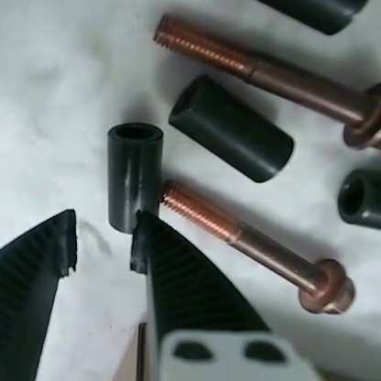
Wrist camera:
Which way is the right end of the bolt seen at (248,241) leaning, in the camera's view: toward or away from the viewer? away
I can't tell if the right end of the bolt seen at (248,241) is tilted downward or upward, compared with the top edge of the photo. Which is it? down
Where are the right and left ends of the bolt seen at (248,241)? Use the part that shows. (351,304) and (162,189)
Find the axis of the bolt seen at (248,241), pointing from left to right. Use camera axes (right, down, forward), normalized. [0.82, 0.51, 0.25]
